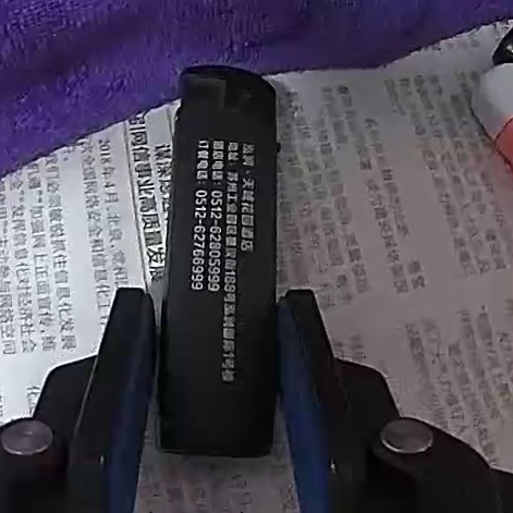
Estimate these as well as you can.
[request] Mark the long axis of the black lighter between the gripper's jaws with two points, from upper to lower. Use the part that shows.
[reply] [223, 66] and [219, 456]
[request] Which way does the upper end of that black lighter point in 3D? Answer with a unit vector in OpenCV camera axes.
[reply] [-0.01, -0.95, 0.32]
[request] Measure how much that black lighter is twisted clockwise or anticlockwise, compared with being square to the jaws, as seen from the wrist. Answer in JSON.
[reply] {"direction": "clockwise", "degrees": 1}
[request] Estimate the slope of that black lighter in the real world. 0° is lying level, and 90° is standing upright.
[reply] 0°
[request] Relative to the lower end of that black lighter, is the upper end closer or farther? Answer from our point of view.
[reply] Farther
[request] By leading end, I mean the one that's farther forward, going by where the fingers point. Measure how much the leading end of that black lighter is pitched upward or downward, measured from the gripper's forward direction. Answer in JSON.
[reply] {"direction": "up", "degrees": 46}
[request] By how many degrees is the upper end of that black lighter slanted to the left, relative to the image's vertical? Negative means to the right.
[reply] -1
